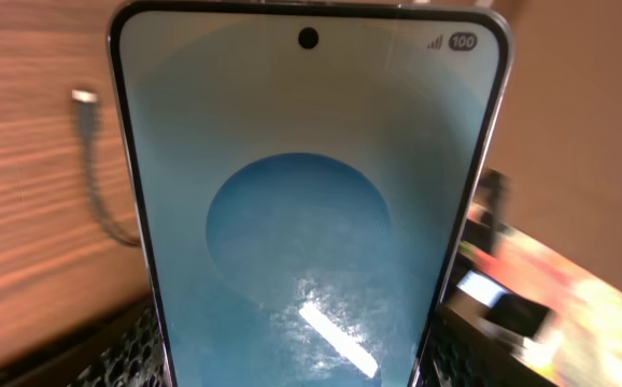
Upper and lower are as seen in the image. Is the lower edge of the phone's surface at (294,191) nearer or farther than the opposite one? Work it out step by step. Normal (right, down, forward): (0.02, 0.40, -0.92)
Result: farther
